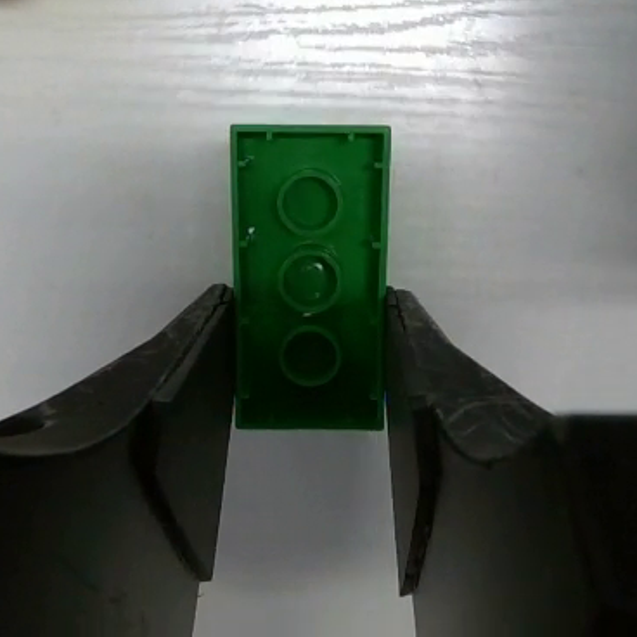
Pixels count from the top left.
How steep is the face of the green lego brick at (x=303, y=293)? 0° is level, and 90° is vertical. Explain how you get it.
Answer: Normal (right, down, forward): [0.03, 0.24, -0.97]
Up: [0.01, 0.28, -0.96]
Result: 3 degrees
